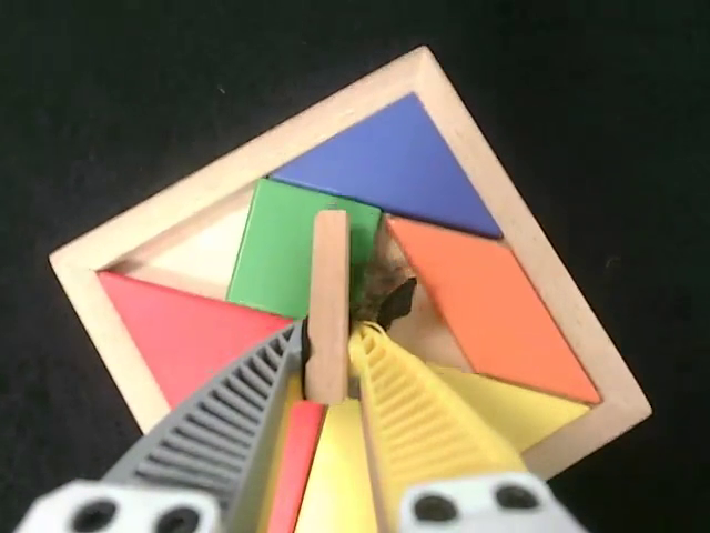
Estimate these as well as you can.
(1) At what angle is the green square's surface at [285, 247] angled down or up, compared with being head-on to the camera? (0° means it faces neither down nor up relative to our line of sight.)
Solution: up by 8 degrees
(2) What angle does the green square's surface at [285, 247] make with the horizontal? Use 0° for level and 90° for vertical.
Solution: 2 degrees
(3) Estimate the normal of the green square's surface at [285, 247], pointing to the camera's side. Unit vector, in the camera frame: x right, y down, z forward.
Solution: (0.05, -0.10, -0.99)
